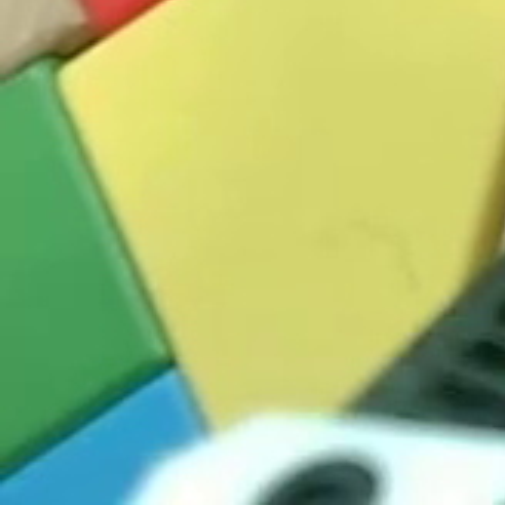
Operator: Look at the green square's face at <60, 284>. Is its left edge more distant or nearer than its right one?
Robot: more distant
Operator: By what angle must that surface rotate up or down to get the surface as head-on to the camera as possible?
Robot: turn it down by 2 degrees
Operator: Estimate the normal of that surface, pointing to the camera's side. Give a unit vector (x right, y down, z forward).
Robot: (-0.46, -0.03, -0.89)
